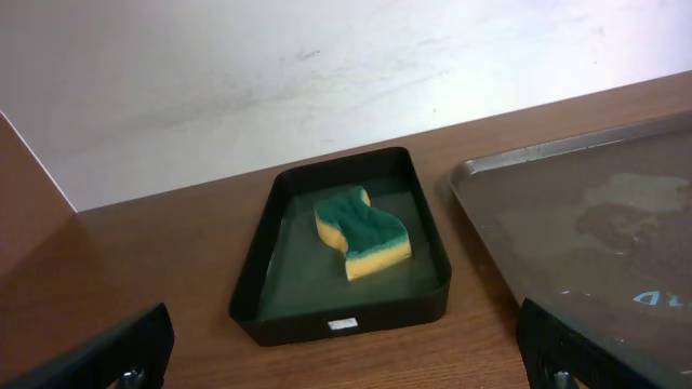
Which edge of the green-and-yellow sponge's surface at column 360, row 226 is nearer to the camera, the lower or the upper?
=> the lower edge
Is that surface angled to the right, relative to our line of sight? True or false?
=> false
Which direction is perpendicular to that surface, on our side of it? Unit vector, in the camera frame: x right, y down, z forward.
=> [-0.27, -0.80, -0.54]
